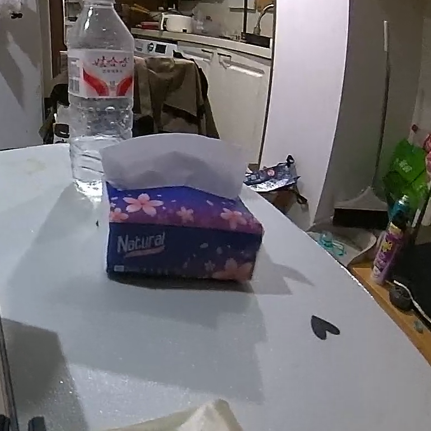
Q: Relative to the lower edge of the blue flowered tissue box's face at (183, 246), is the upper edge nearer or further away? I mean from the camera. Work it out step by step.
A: Normal (right, down, forward): [0.26, 0.42, -0.87]
Result: Nearer.
